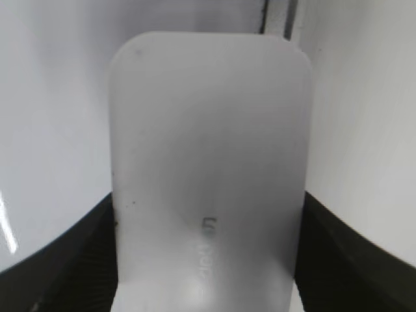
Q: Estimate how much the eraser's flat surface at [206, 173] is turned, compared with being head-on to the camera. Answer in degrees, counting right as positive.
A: 0
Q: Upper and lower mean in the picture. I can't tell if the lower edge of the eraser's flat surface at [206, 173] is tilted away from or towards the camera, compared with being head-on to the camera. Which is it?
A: away
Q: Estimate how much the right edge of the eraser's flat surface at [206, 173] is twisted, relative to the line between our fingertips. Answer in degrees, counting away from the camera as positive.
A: -1
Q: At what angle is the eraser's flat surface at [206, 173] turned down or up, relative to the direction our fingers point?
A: up by 12°
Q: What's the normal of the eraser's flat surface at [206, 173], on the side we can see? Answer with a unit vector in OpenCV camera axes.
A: [0.00, 0.25, -0.97]
